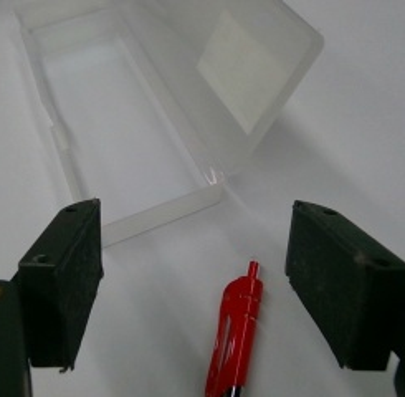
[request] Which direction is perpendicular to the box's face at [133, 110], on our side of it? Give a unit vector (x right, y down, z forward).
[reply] x=0.02, y=-0.54, z=-0.84
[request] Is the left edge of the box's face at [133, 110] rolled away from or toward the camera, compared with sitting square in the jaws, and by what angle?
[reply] Away by 5 degrees.
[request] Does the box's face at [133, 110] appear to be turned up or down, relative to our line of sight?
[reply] Up.
